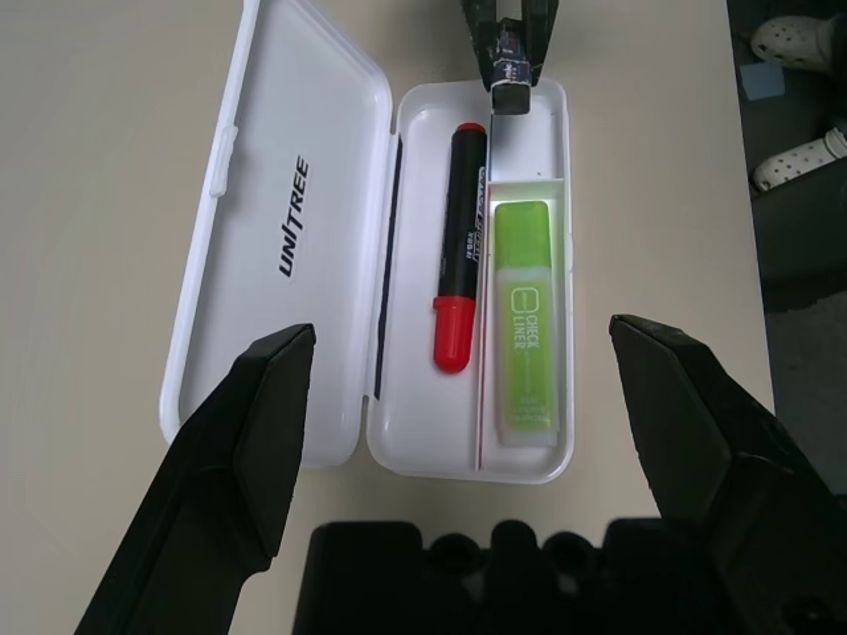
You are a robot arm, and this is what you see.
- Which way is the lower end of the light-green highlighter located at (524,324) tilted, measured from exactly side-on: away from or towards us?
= Towards
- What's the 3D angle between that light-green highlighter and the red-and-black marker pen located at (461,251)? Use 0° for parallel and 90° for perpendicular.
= 5°
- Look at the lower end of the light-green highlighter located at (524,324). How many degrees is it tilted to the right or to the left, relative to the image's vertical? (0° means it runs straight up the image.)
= 2° right
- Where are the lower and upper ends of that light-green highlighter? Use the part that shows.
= (528,446) and (521,202)
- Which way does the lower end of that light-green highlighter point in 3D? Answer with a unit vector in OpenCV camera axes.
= x=-0.02, y=0.97, z=-0.23
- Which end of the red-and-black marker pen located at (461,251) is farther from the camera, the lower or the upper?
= Upper
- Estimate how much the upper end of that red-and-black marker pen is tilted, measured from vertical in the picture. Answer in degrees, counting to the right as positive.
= 5
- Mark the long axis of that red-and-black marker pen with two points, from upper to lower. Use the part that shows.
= (472,123) and (450,372)
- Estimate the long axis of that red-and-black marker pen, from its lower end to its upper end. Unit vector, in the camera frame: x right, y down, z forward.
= x=0.10, y=-0.96, z=0.27
